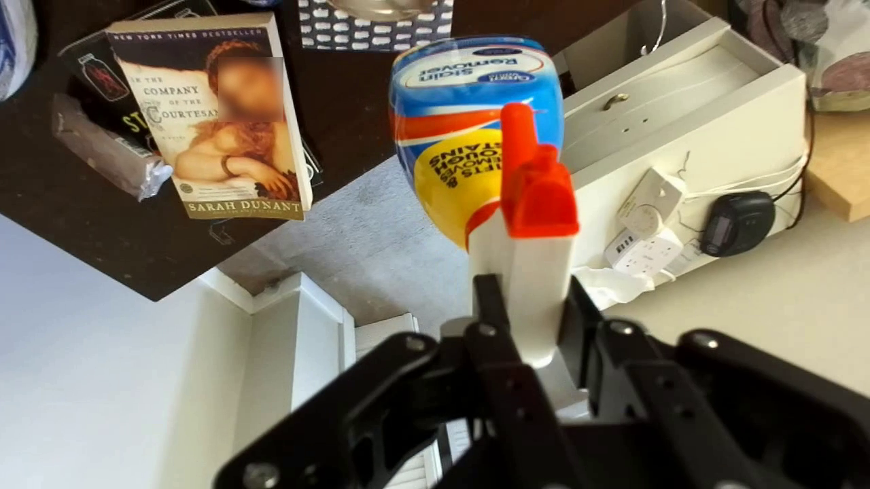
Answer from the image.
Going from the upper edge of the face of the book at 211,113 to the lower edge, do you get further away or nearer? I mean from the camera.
further away

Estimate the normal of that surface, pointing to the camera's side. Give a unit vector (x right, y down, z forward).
[0.08, 0.68, -0.72]

